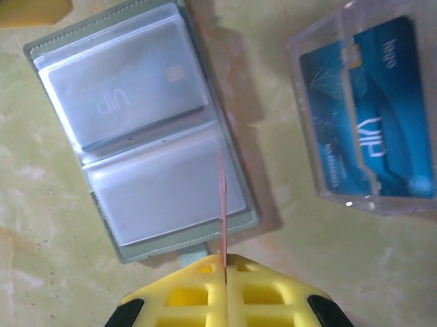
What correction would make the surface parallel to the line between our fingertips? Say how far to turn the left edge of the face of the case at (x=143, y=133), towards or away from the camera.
turn it 2° towards the camera
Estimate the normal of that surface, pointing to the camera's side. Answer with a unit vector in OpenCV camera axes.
(-0.05, 0.21, -0.98)
